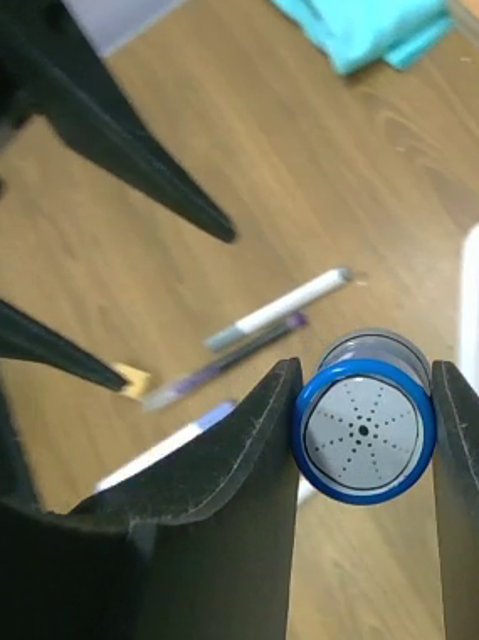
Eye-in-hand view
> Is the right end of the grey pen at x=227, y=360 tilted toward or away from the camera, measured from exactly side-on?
toward the camera
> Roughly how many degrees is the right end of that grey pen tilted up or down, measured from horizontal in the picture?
31° up
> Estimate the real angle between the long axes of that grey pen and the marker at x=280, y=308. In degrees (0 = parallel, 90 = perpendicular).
3°
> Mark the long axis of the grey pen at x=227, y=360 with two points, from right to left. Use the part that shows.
x=304, y=314 and x=144, y=409
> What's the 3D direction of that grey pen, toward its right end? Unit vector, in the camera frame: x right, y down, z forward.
x=0.82, y=-0.50, z=-0.26
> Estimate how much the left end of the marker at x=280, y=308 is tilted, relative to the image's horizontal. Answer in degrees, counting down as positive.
28
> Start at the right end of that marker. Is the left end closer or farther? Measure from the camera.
farther
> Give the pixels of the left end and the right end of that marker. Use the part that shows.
x=206, y=347 and x=351, y=271
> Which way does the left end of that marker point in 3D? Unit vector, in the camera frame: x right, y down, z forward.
x=-0.84, y=0.46, z=0.28
